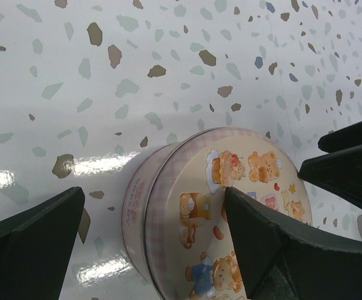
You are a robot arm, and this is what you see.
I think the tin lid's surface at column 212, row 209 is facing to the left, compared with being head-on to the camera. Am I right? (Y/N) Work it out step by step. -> Normal (right, down, forward): [0.46, -0.13, -0.88]
Result: N
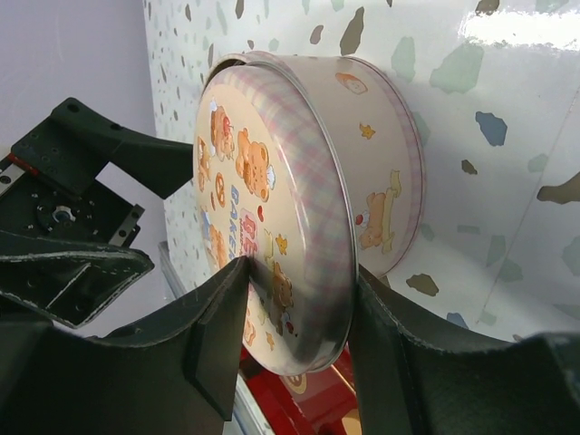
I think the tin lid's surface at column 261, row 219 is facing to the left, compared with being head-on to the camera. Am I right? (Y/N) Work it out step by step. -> Normal (right, down, forward): [-0.84, 0.19, -0.50]
Result: Y
